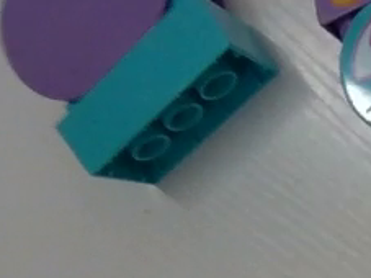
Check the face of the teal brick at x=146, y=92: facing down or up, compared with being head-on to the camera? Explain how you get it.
Normal (right, down, forward): [-0.55, -0.11, -0.83]
Result: up

